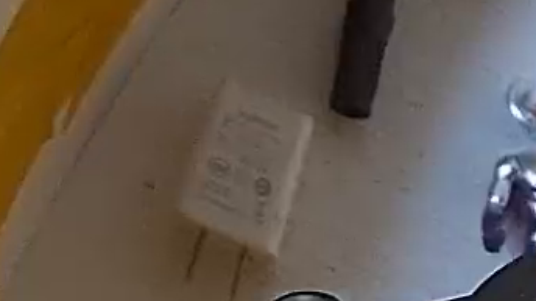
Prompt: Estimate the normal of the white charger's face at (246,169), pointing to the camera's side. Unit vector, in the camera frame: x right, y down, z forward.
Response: (0.04, -0.26, -0.96)

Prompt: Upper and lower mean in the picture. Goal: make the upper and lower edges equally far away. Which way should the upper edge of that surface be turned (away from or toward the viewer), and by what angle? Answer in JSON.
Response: {"turn": "toward", "degrees": 14}

